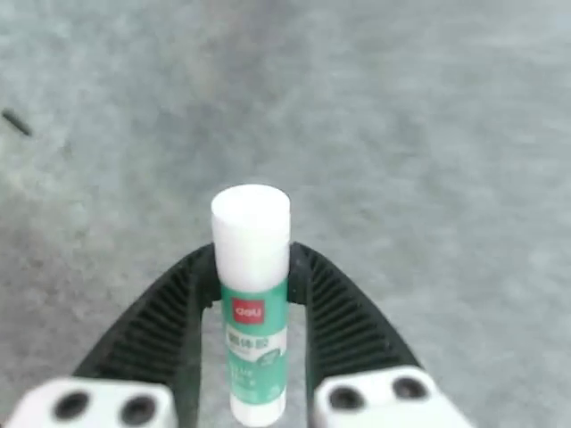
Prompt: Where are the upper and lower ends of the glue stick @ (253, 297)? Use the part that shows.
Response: (248, 184) and (260, 426)

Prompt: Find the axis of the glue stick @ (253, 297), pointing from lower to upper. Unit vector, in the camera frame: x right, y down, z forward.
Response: [-0.01, -0.91, -0.41]

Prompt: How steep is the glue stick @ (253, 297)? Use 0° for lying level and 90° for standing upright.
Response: 4 degrees.

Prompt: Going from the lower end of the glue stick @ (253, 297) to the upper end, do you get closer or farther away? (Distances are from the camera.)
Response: Closer.

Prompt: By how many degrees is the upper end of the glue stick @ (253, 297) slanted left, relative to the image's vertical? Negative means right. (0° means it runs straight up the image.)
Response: 3

